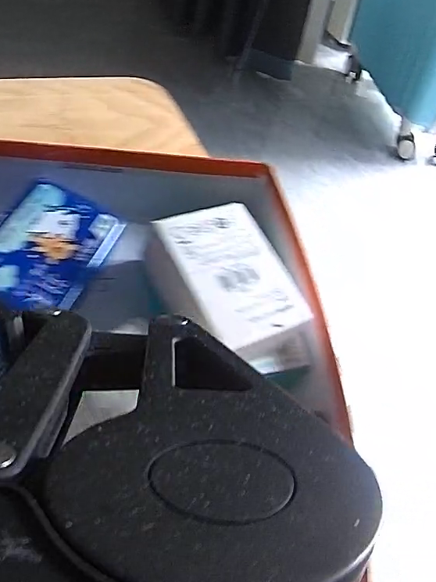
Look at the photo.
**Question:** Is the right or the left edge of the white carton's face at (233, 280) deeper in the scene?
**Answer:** The right edge.

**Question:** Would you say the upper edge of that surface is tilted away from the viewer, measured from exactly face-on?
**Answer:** Yes.

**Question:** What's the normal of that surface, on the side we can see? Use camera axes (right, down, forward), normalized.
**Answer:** [0.40, -0.59, -0.71]

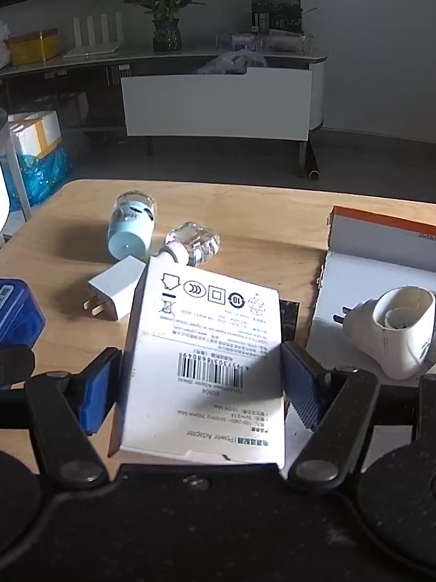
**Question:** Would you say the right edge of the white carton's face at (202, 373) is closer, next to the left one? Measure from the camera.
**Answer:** No.

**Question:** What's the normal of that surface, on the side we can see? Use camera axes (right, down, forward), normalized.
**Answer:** [0.32, -0.56, -0.76]

